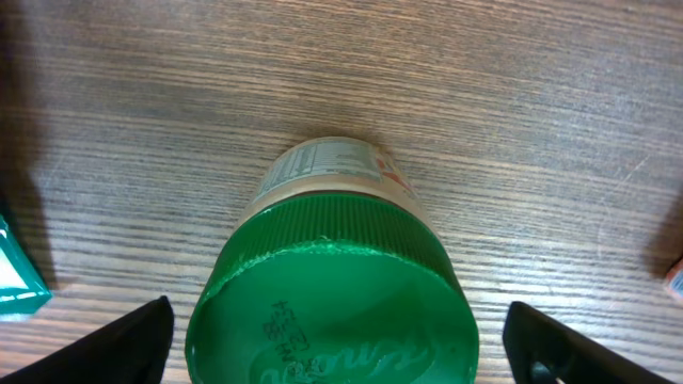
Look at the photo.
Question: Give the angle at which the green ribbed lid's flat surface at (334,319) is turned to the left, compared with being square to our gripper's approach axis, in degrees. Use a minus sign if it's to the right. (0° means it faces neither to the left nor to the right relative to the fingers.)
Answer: 0

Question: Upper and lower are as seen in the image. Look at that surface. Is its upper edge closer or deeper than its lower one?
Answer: closer

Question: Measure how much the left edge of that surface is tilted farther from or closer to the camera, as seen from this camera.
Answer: 1 degree farther from the camera

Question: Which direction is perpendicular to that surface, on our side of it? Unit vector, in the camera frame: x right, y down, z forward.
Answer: (0.00, 0.37, -0.93)

